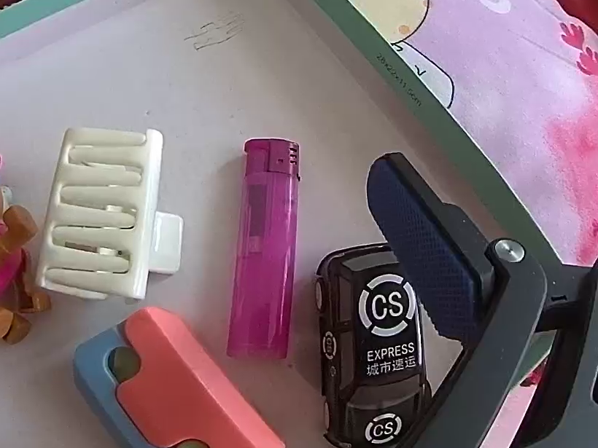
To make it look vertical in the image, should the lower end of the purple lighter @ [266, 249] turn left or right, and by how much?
Turn it 6° right
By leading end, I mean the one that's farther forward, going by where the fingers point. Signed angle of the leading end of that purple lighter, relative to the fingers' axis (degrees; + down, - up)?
-38
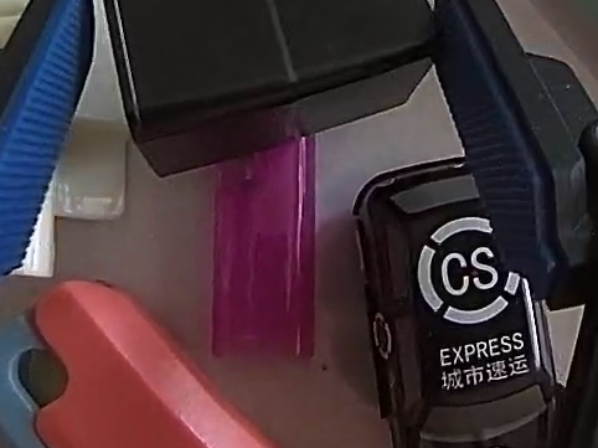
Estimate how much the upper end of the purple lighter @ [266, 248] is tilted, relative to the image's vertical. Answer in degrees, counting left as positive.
-1
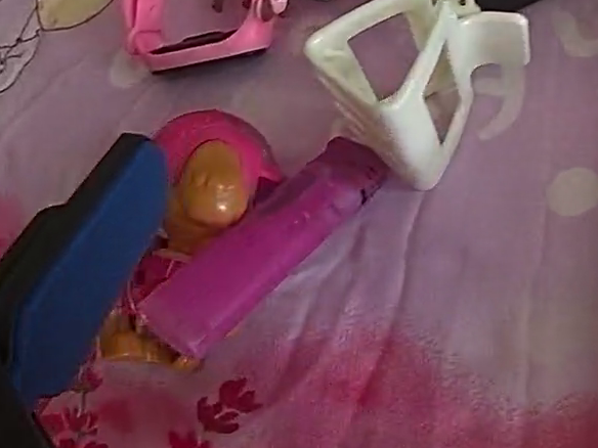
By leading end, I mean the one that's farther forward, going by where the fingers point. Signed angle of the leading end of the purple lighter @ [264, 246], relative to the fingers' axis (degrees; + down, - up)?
-6
